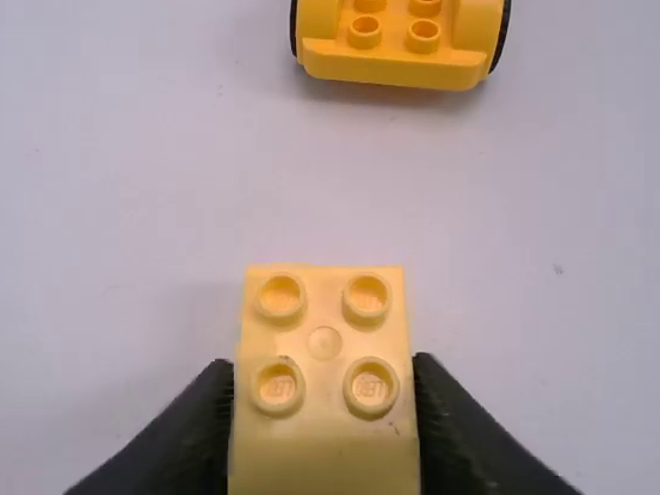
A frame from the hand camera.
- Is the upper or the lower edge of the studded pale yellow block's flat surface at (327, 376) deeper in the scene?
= upper
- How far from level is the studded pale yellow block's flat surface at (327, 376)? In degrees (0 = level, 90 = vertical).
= 2 degrees
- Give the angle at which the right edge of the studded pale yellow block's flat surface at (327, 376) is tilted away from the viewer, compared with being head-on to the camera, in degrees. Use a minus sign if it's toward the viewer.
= -1
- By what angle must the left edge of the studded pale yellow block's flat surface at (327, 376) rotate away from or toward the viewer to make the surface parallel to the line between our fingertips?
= turn it toward the viewer by 1 degree
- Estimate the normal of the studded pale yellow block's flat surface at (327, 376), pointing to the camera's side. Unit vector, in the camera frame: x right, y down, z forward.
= x=-0.01, y=-0.41, z=-0.91
